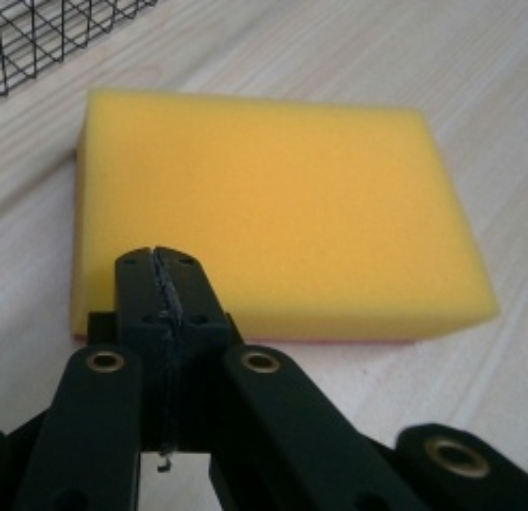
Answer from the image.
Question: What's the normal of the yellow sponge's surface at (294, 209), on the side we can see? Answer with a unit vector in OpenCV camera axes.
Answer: x=0.36, y=-0.38, z=-0.85

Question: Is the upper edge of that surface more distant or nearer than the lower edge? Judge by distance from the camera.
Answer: more distant

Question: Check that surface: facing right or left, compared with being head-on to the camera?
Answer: right

